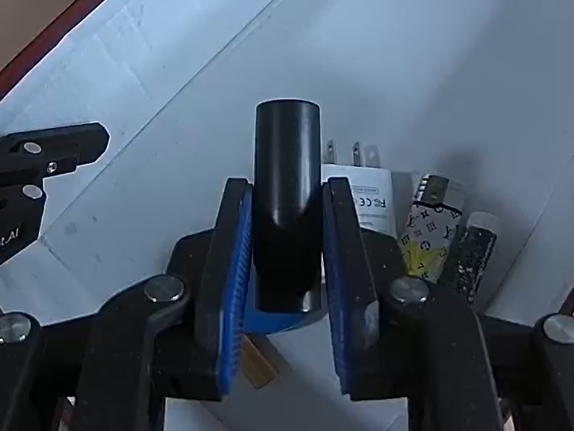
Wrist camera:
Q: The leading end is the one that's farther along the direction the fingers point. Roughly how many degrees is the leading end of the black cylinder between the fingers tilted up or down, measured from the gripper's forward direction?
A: 58 degrees up
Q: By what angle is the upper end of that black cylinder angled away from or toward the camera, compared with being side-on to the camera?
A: 1 degree away
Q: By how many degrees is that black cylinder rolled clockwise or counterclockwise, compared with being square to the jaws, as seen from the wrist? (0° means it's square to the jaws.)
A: 0 degrees
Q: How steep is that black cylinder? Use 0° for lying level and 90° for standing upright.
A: 13 degrees
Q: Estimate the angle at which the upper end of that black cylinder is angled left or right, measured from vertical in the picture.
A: 0 degrees
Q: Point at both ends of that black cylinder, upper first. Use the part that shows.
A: <287, 99> and <286, 312>
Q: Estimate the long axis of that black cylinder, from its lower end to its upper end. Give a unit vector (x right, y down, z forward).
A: x=0.01, y=-1.00, z=0.00
